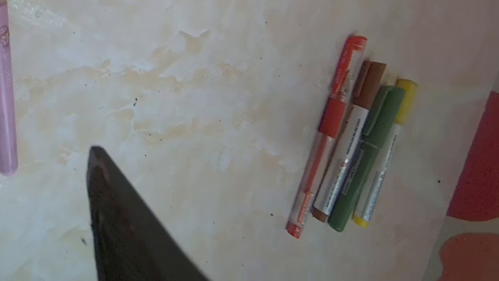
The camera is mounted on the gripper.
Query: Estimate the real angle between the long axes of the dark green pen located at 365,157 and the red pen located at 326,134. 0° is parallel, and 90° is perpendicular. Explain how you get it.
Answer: Ends: upper 395,86; lower 335,229
Axis, lower to upper (right, down, forward): [0.46, -0.89, -0.02]
Other ends: upper 357,35; lower 294,236
Other axis, lower to upper: [0.36, -0.91, -0.20]
Result: 12 degrees
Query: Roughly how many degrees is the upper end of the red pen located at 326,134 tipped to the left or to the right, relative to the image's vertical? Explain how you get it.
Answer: Ends: upper 357,35; lower 294,236
Result: 18 degrees right
